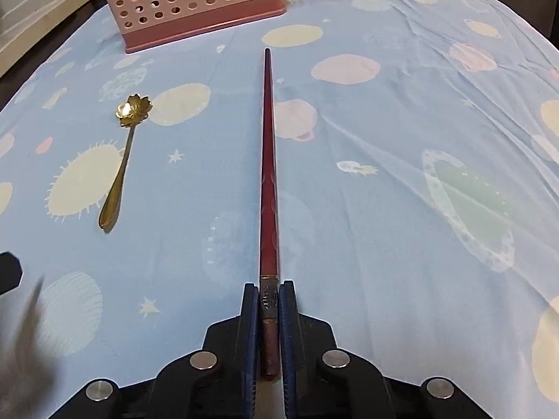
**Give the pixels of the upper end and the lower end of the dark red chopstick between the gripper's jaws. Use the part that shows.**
(267, 48) and (270, 380)

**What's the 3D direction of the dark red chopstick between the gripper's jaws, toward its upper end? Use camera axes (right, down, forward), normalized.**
[-0.02, -0.78, 0.62]

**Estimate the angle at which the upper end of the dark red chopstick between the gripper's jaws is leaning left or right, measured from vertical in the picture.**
0°

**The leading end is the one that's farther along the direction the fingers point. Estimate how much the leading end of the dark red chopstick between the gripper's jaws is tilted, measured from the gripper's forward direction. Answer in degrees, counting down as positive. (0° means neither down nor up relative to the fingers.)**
-37

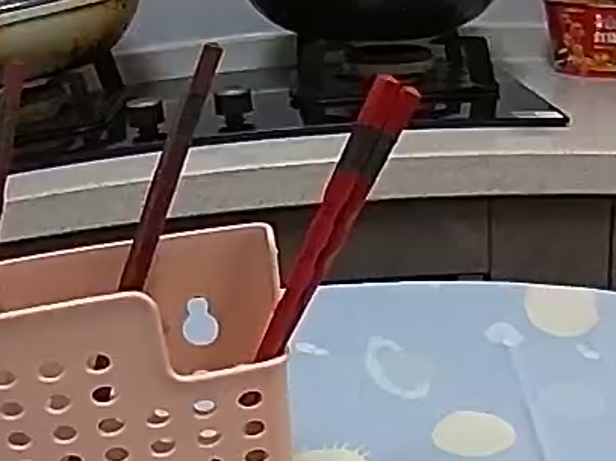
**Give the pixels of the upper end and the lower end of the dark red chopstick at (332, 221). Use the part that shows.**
(401, 80) and (264, 364)

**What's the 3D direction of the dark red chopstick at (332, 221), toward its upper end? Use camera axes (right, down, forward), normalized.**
[0.41, -0.89, -0.22]

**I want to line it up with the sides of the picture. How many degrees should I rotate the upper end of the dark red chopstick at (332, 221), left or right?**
Turn it left by 26°

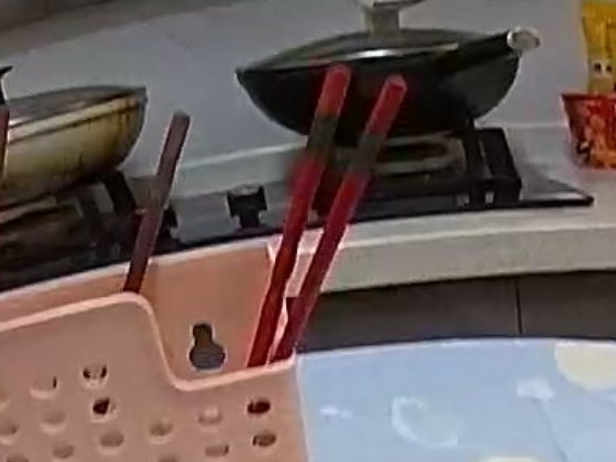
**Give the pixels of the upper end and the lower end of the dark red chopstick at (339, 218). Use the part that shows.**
(400, 75) and (278, 363)

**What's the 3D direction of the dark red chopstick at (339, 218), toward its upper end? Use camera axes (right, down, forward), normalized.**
[0.36, -0.92, -0.15]

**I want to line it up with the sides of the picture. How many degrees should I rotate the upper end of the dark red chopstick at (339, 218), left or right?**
Turn it left by 23°

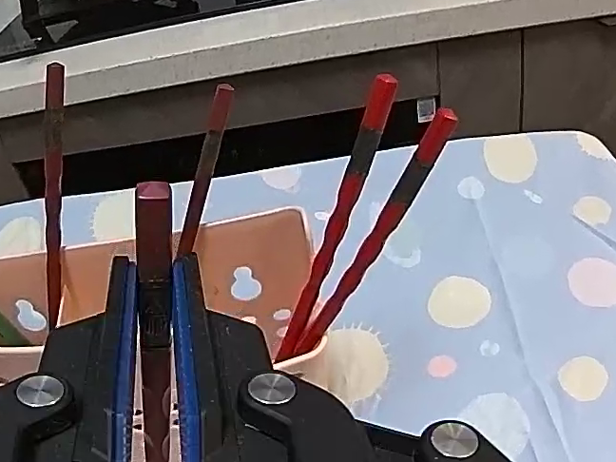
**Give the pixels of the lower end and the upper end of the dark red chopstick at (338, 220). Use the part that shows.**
(279, 361) and (388, 75)

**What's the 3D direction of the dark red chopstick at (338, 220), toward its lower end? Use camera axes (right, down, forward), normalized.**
[-0.30, 0.83, 0.47]

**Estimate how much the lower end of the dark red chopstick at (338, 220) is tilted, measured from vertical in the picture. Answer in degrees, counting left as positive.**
21

